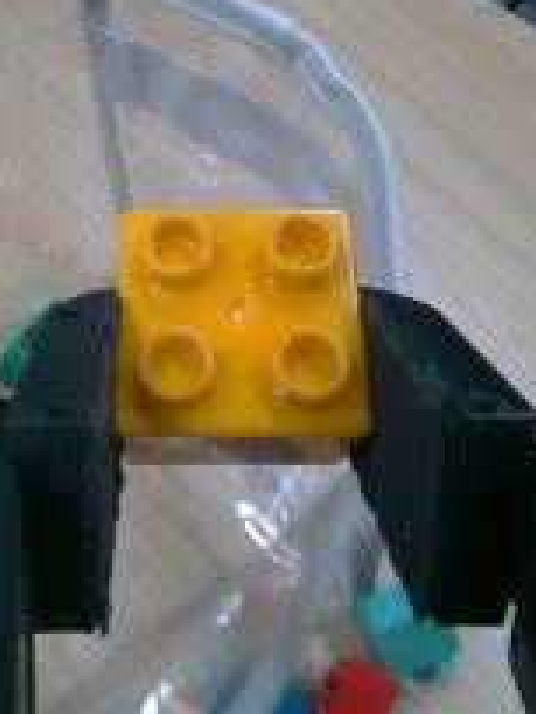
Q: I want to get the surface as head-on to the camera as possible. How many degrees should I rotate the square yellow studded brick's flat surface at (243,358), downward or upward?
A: turn it down by 20 deg
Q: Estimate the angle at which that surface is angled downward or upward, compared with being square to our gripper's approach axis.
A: up by 43 deg
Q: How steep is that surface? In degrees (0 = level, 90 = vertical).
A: 7 deg
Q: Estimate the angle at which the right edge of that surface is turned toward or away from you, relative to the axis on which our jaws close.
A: toward by 2 deg
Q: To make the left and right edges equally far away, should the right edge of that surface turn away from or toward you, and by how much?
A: turn it toward me by 3 deg
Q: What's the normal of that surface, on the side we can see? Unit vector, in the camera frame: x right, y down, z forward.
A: x=0.08, y=-0.35, z=-0.93
